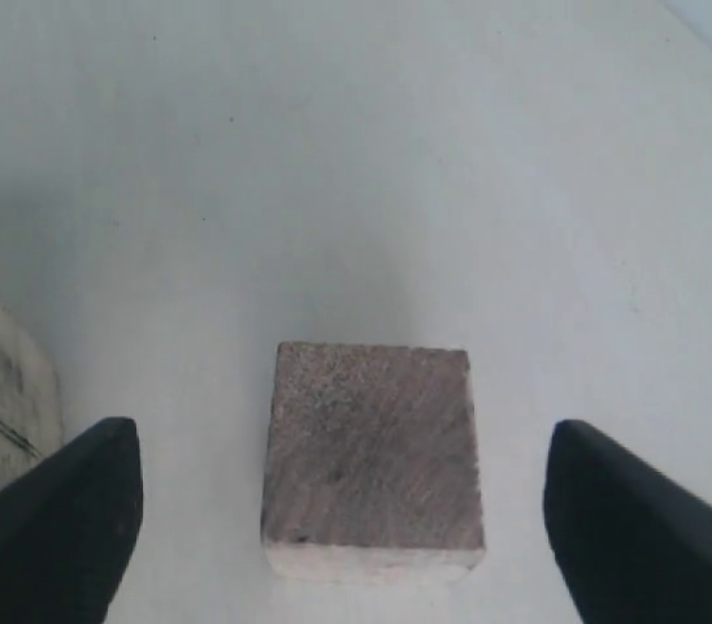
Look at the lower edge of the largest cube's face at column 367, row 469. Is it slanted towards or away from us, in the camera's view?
Towards.
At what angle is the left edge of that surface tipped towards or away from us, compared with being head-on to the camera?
1 deg away.
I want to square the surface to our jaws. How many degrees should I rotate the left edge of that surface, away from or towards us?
Turn it 4 deg towards us.
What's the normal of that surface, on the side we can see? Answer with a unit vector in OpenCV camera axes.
x=-0.03, y=-0.50, z=-0.86
